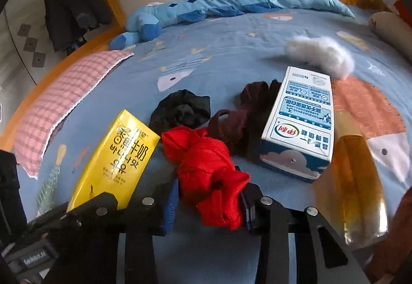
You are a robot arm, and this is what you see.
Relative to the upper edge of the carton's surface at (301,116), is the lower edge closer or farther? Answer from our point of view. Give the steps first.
Normal (right, down, forward): (-0.21, -0.59, -0.78)
Result: closer

